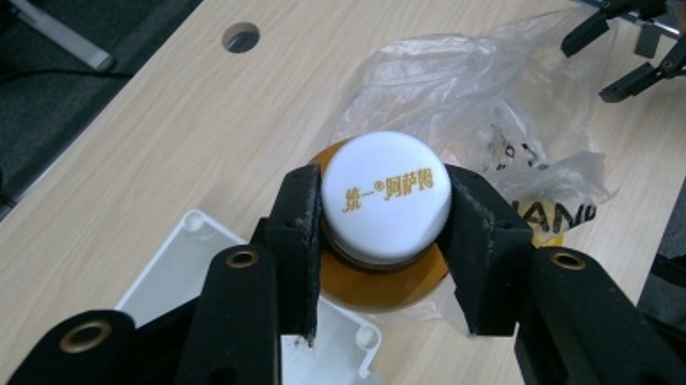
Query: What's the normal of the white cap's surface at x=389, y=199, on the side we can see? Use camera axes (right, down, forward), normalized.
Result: (-0.05, -0.27, -0.96)
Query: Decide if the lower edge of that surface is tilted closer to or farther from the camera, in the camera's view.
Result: Closer
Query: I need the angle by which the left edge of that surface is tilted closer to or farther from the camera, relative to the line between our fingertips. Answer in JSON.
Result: {"direction": "farther", "degrees": 2}
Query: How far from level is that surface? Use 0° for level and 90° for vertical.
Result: 3°
